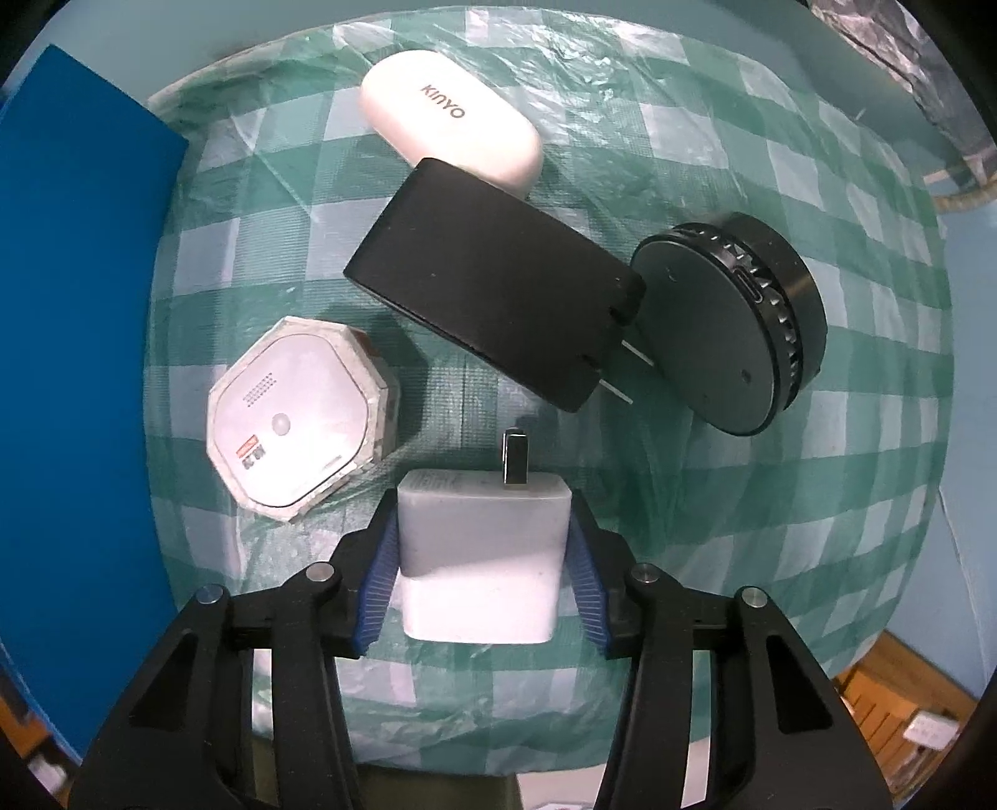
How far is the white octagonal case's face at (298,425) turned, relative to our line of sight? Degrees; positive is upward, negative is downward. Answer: -8
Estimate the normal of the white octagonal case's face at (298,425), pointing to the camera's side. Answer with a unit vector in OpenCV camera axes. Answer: [0.04, 0.07, -1.00]
